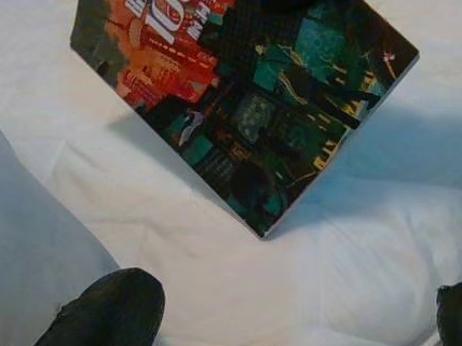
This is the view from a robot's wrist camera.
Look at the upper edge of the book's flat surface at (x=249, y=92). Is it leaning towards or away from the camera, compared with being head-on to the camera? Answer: Towards.
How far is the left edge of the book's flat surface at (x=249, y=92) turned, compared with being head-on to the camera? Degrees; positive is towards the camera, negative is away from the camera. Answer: -32
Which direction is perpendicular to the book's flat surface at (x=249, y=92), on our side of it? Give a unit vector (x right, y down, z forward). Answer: (-0.56, 0.29, -0.77)
